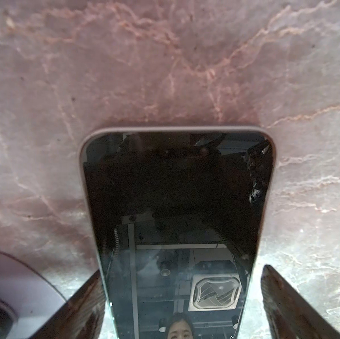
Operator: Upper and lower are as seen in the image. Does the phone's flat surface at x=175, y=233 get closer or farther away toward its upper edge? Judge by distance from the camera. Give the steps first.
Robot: Normal (right, down, forward): x=0.05, y=0.38, z=-0.92
Result: closer
